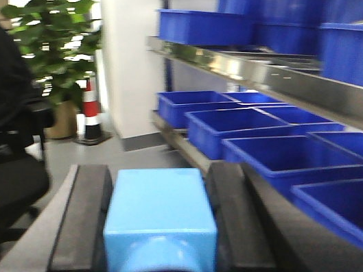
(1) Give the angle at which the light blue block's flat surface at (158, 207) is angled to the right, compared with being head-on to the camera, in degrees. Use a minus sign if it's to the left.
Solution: 0
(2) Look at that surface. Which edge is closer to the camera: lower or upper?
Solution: lower
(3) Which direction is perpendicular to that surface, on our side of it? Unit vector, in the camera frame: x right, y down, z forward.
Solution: x=0.03, y=-0.90, z=-0.43
